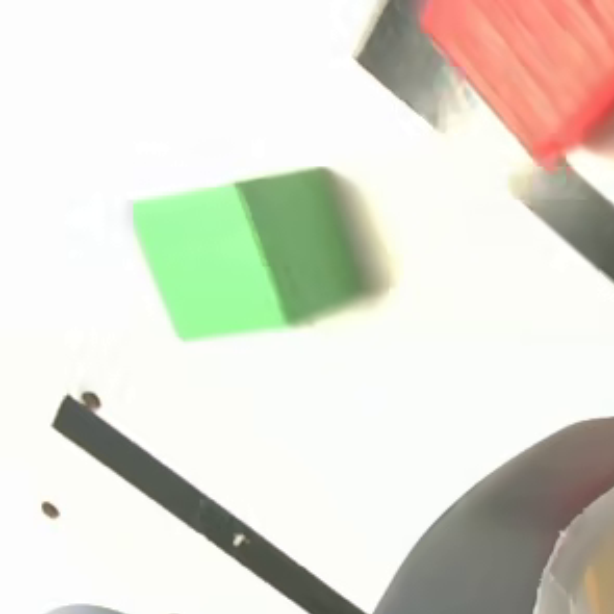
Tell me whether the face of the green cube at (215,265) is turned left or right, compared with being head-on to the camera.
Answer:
Left.
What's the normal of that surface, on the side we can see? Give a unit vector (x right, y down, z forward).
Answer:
(-0.56, 0.24, -0.79)
